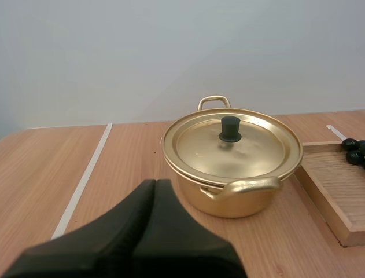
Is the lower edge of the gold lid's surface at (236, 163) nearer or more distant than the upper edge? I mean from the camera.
Nearer
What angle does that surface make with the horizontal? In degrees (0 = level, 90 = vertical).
1 degree
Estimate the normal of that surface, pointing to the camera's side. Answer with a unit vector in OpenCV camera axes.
(-0.05, -0.84, -0.55)
